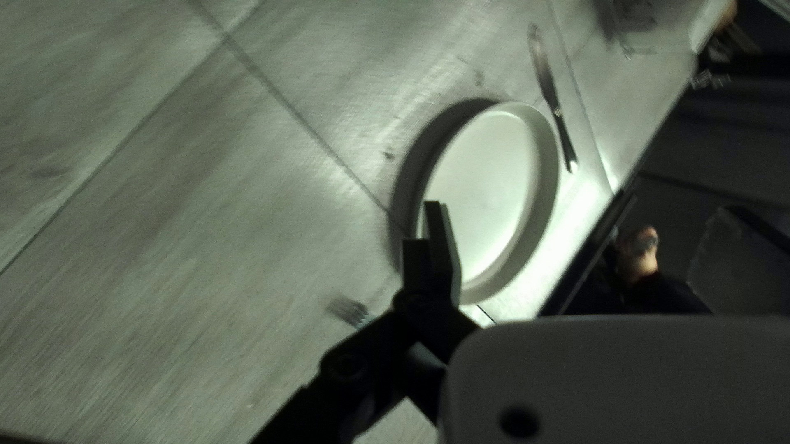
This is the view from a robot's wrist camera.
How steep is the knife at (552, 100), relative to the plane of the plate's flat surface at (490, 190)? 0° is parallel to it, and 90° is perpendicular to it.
1°
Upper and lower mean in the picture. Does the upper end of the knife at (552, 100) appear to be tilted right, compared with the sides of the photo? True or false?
false
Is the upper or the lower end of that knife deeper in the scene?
lower
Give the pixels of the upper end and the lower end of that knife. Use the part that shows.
(529, 25) and (575, 172)
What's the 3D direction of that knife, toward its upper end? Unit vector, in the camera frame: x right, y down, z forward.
[-0.47, -0.62, -0.63]
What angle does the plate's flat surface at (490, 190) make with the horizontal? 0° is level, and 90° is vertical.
1°
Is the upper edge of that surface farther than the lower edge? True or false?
false
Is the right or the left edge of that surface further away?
right
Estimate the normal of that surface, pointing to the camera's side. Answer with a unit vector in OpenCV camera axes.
[0.61, 0.30, -0.73]
